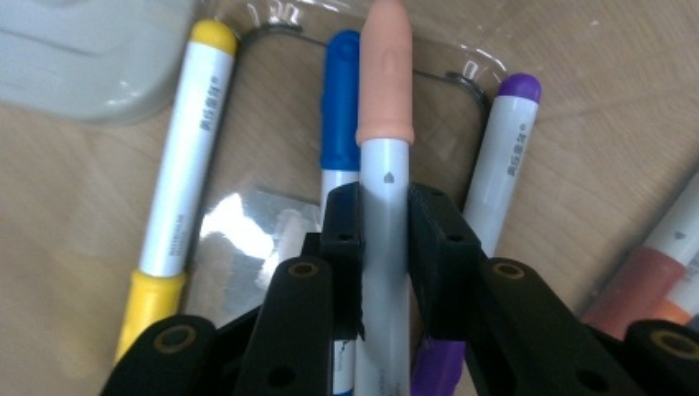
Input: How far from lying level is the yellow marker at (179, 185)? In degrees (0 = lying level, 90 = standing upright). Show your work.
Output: Ends: upper (217, 22); lower (141, 359)
Axis, lower to upper (right, down, forward): x=0.26, y=-0.96, z=-0.09
Up: x=0.03, y=0.11, z=-0.99
Result: 0 degrees
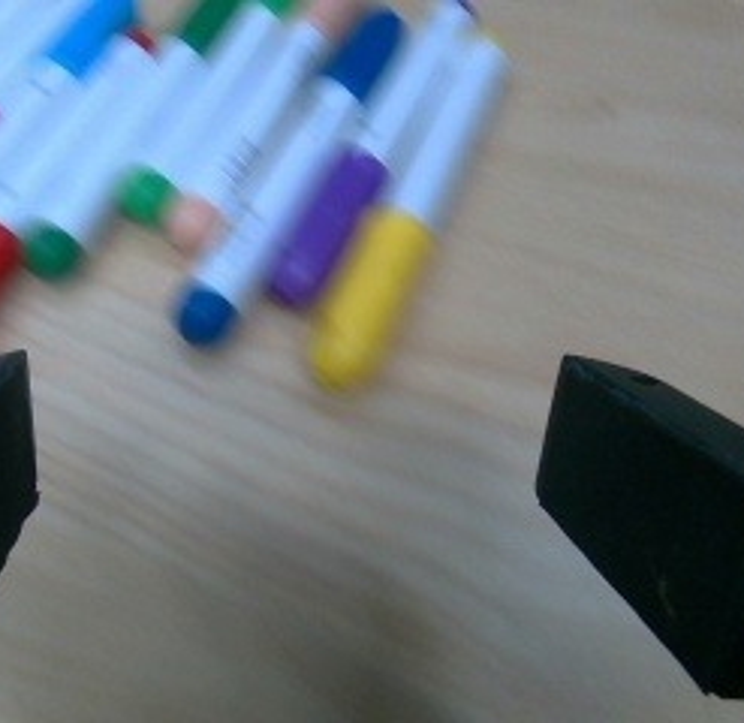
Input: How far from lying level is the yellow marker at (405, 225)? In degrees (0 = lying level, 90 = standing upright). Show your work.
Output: Ends: upper (501, 41); lower (322, 383)
Axis, lower to upper (right, down, forward): x=0.35, y=-0.73, z=0.59
Up: x=0.16, y=-0.53, z=-0.84
Result: 3 degrees
